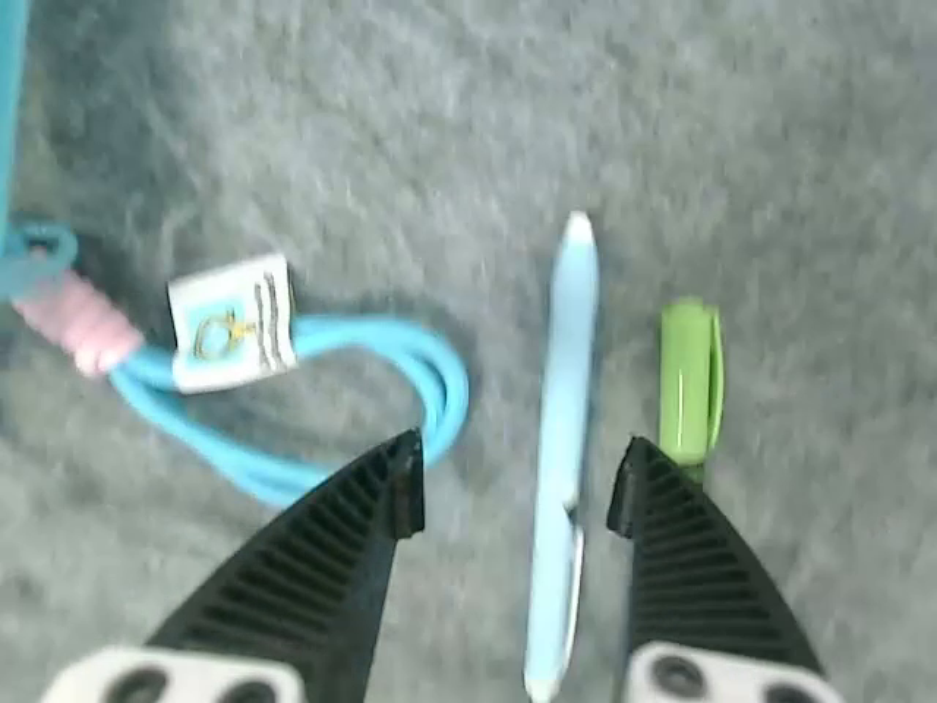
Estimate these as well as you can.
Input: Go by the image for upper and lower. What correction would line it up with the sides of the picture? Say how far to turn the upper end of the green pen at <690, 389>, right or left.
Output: turn it left by 1°
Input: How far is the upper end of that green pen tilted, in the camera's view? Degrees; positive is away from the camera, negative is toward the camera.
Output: -7
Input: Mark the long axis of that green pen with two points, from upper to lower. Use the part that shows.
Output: <691, 299> and <689, 480>
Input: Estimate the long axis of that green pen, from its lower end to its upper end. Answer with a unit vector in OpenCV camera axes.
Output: [-0.01, -1.00, -0.06]
